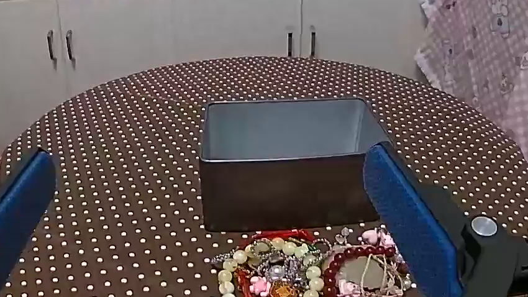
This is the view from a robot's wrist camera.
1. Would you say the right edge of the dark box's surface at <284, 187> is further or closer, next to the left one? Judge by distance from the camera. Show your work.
Normal (right, down, forward): [0.08, 0.54, -0.84]
Result: further
